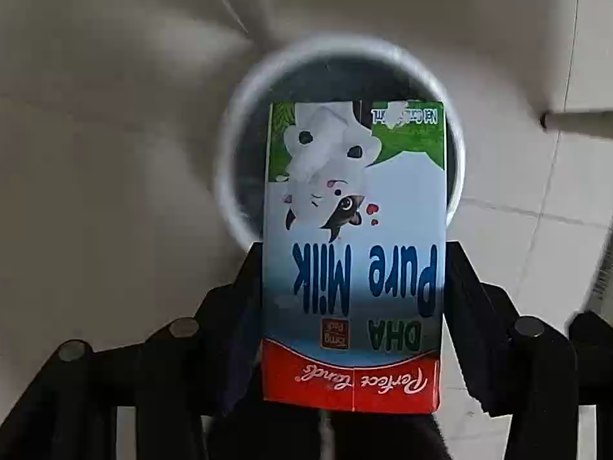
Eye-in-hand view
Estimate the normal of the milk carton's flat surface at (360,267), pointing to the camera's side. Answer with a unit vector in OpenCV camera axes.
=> (-0.17, 0.02, -0.99)
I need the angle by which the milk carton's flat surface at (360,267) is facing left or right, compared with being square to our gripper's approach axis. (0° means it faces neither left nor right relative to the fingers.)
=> left by 3 degrees
